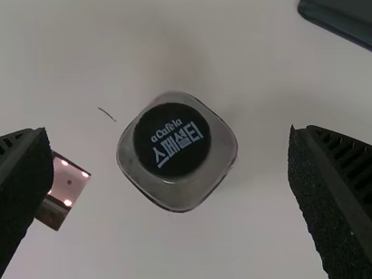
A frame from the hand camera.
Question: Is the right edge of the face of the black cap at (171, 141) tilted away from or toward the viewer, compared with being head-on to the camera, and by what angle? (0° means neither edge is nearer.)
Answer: toward by 2°

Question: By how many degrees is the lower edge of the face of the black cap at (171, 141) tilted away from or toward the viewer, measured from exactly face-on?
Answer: toward by 7°

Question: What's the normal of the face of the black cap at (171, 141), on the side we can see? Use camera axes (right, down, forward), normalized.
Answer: (0.00, -0.12, -0.99)

